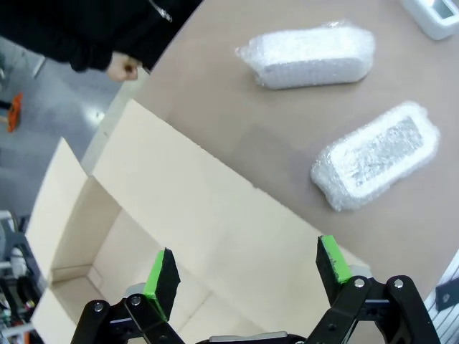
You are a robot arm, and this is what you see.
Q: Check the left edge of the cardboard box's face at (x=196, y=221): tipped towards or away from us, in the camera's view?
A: away from us
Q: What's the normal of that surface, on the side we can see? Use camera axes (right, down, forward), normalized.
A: [-0.34, -0.06, -0.94]
